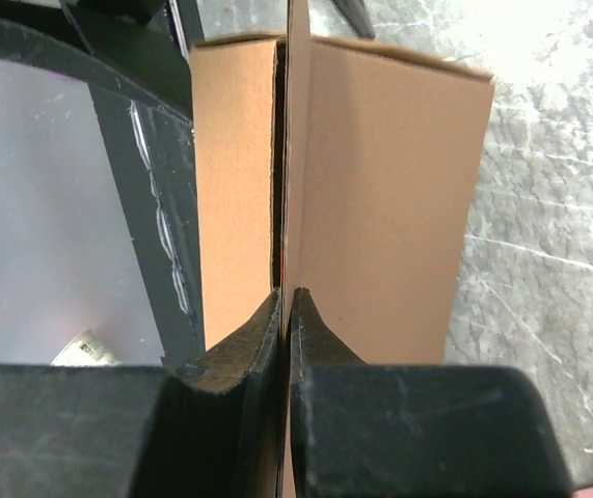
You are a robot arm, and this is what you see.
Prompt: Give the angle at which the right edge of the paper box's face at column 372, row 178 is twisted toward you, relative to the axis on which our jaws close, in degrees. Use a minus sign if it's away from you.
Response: -45

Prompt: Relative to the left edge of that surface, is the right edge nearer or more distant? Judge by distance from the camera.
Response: more distant

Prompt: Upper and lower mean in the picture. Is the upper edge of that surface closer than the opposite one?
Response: yes

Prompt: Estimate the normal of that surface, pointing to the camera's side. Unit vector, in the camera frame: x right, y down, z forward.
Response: (0.68, 0.30, -0.67)

